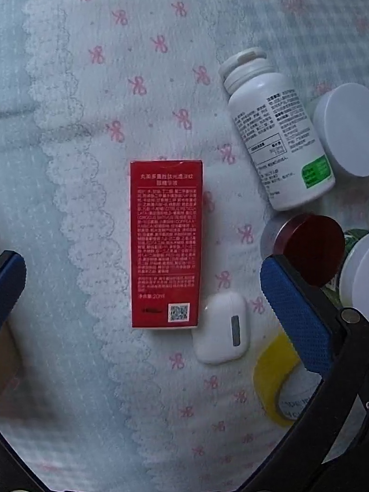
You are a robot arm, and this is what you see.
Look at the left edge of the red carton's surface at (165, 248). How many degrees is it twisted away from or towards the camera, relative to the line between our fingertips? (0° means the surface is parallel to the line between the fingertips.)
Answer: 1 degree away
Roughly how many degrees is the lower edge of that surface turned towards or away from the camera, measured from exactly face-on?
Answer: 13 degrees away
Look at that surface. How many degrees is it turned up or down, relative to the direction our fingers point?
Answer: 17 degrees up
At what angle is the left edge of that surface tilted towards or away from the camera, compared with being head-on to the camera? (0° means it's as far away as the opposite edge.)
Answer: 4 degrees towards
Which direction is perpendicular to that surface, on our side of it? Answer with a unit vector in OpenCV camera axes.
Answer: [0.14, 0.22, -0.97]
